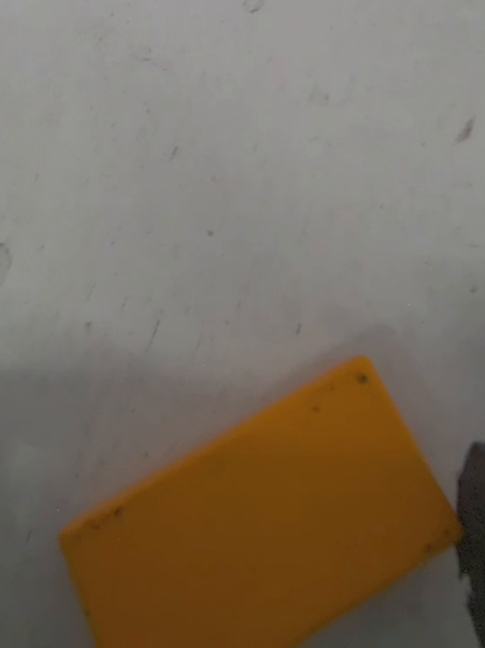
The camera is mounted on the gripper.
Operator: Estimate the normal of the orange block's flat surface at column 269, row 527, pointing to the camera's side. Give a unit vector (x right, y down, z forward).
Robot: x=0.04, y=-0.10, z=-0.99
